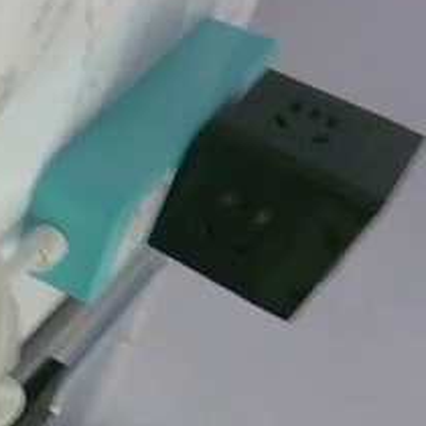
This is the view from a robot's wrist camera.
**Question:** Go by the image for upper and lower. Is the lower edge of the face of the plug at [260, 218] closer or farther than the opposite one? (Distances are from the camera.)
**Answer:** farther

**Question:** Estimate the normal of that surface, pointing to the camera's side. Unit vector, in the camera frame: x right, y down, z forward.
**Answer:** x=-0.36, y=0.42, z=-0.83

